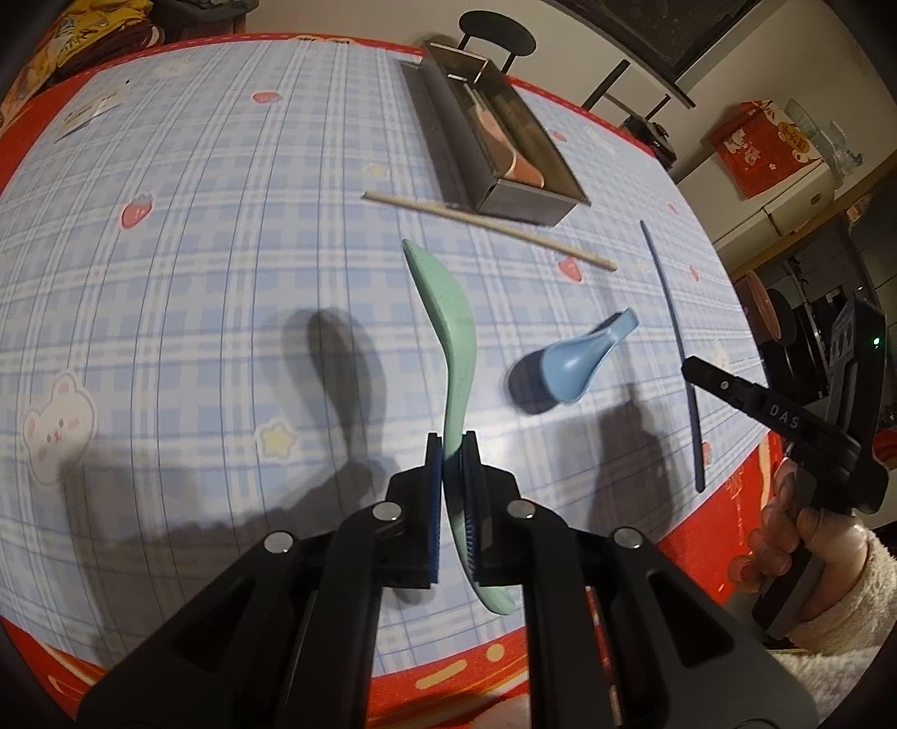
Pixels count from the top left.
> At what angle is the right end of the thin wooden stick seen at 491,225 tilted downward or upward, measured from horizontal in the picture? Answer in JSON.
{"direction": "down", "degrees": 17}
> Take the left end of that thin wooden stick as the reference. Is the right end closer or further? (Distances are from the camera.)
further
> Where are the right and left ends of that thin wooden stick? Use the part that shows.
616,269 and 362,194
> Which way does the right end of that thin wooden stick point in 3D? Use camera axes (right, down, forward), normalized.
(0.93, 0.11, 0.36)
